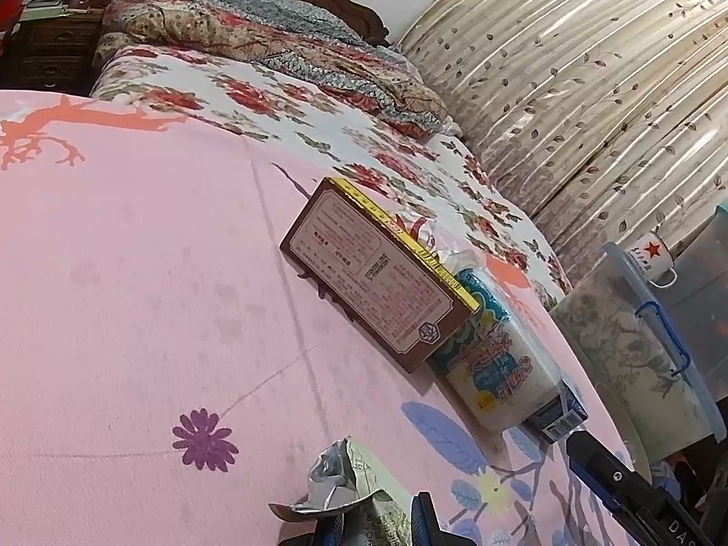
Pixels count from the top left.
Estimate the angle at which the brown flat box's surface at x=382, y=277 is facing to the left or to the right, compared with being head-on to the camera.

Left by 21 degrees.

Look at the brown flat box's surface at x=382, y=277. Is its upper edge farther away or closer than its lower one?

Closer.

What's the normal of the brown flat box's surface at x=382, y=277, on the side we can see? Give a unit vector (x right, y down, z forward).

(-0.40, 0.17, -0.90)

